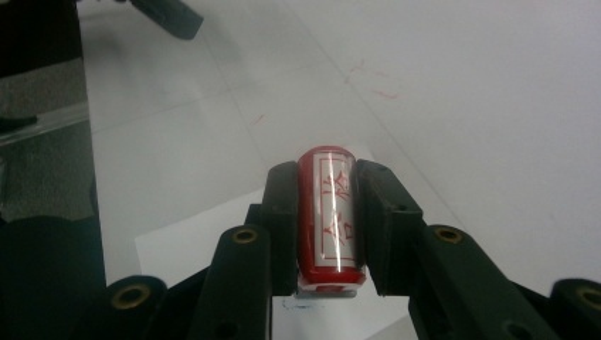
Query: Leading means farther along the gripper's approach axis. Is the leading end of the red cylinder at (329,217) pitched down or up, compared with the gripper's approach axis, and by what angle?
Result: Up by 45 degrees
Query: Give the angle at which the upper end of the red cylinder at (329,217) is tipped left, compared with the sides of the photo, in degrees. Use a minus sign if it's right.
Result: 4
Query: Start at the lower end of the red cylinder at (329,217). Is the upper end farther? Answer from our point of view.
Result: Yes
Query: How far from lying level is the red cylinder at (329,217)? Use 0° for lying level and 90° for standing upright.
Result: 6 degrees
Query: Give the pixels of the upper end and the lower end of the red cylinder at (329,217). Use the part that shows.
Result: (325,146) and (334,293)
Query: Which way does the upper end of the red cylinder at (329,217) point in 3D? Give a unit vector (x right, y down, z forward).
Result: (-0.02, -0.89, 0.45)
